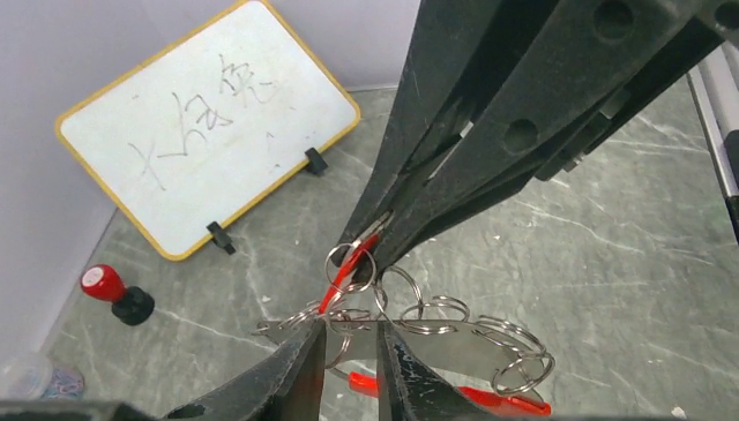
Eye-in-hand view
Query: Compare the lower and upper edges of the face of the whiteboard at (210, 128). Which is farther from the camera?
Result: the upper edge
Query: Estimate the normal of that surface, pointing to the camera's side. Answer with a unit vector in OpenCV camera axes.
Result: x=0.19, y=-0.27, z=-0.94
